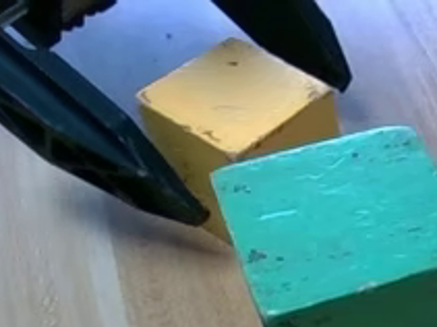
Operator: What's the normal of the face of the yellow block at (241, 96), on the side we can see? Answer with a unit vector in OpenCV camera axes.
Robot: [-0.22, -0.78, -0.59]
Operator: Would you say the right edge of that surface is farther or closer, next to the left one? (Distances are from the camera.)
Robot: closer
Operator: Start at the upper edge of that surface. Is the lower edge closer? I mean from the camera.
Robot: yes
